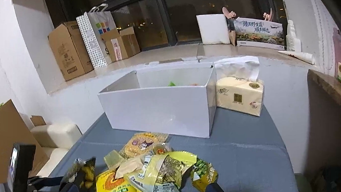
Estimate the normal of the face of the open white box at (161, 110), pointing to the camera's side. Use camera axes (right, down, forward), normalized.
(-0.33, 0.44, -0.84)
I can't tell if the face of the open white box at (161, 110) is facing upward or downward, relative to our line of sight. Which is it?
down
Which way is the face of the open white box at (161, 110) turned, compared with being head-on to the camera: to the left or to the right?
left
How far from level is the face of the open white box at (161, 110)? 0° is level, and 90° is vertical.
89°
